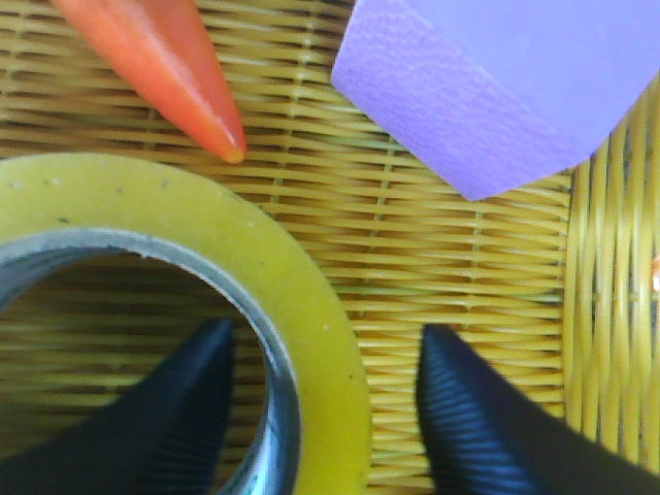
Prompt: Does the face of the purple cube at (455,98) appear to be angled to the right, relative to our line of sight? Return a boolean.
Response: False

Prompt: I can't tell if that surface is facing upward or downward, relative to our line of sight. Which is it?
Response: Down.

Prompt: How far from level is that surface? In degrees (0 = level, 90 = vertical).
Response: 89°.

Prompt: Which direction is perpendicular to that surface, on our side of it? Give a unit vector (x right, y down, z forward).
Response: (-0.62, 0.77, -0.15)

